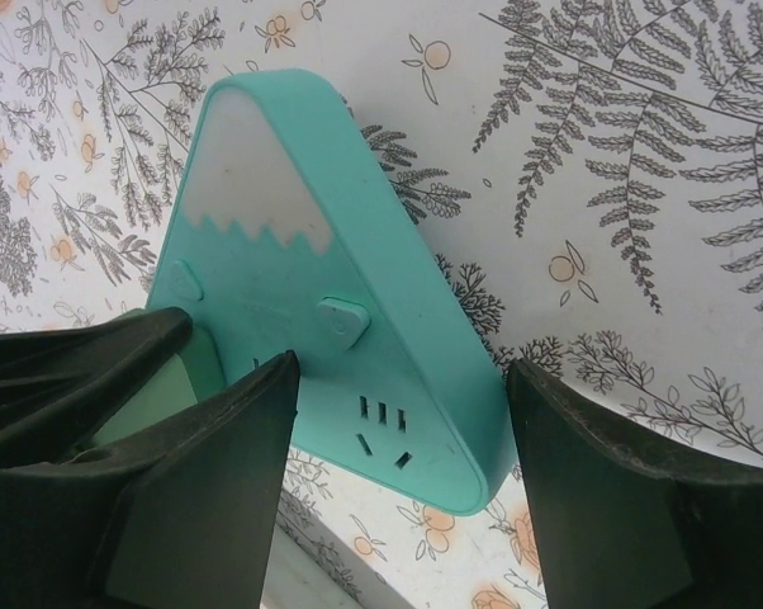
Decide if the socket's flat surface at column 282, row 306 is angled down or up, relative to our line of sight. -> down
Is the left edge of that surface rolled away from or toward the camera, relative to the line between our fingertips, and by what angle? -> away from the camera by 29 deg
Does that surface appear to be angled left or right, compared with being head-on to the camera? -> left
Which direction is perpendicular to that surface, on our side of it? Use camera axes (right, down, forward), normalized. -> [-0.54, 0.36, -0.76]
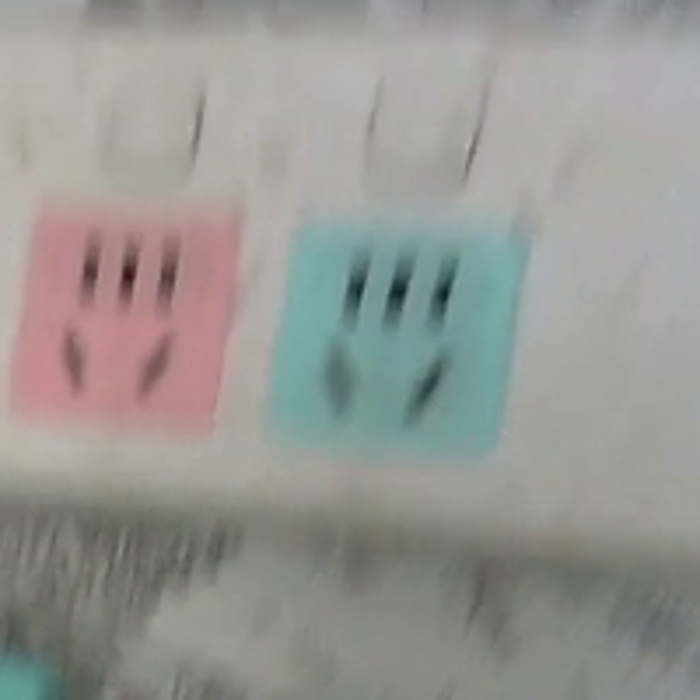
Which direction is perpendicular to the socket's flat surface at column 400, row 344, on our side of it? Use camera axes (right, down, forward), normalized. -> [0.01, -0.24, -0.97]
